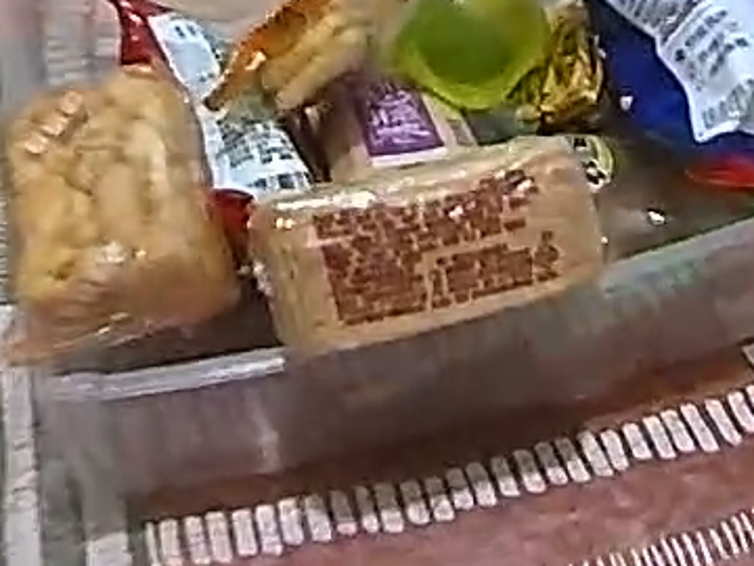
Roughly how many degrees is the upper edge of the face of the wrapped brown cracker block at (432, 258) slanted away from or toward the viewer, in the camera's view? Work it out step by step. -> Normal (right, down, forward): (0.15, 0.08, -0.99)
Result: 3 deg toward
